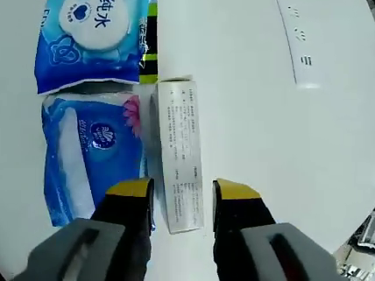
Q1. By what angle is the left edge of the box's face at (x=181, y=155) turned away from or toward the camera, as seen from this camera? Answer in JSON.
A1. {"direction": "toward", "degrees": 13}

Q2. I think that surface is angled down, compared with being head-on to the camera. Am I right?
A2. Yep.

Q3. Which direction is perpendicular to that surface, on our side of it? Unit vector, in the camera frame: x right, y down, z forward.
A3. [0.25, 0.14, -0.96]

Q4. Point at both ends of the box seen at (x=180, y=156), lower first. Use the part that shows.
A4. (x=187, y=232) and (x=174, y=80)

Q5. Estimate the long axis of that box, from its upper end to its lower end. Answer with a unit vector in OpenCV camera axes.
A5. [0.08, 0.98, 0.17]

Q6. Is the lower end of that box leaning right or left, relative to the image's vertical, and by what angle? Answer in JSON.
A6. {"direction": "right", "degrees": 5}

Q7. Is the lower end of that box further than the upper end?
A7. Yep.

